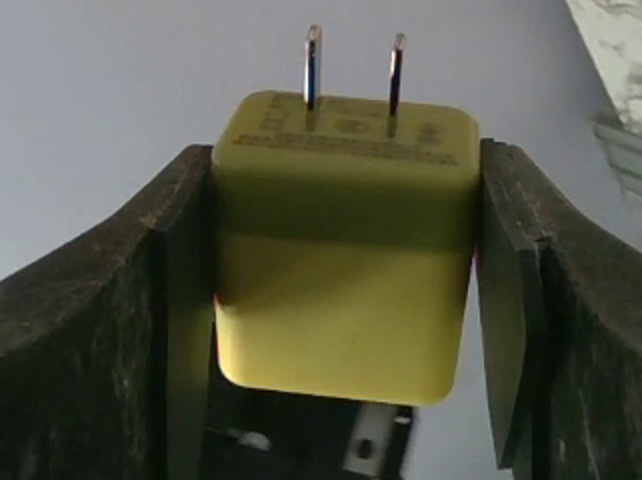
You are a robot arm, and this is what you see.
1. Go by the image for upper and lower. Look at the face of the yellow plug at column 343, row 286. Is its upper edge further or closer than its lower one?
Closer.
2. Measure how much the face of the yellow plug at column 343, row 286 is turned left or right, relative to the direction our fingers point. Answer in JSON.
{"direction": "left", "degrees": 5}
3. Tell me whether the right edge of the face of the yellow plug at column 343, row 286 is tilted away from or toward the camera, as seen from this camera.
Toward.
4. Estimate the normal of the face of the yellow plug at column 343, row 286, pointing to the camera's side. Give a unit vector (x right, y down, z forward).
x=-0.14, y=0.55, z=-0.82
